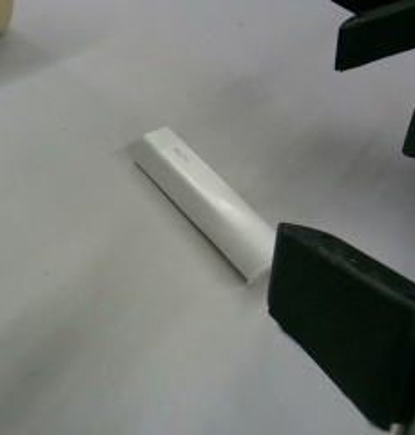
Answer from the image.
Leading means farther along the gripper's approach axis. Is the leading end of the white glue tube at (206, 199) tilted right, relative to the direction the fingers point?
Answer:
no
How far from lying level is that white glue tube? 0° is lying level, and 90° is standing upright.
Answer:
3°
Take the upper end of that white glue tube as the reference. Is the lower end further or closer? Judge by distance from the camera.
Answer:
closer
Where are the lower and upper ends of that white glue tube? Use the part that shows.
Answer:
(272, 266) and (145, 137)
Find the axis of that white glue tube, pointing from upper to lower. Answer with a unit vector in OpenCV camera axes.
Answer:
[0.66, 0.71, -0.24]
